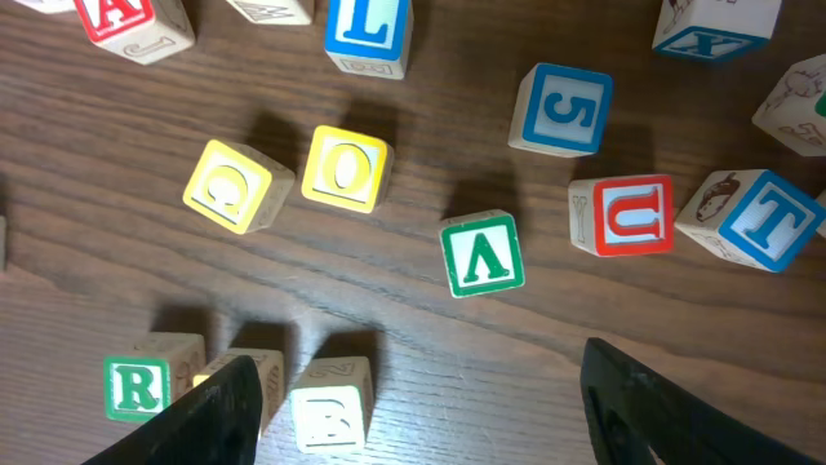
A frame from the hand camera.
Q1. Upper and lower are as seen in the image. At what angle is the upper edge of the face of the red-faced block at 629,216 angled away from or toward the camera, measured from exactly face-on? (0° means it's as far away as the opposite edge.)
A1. 6° toward the camera

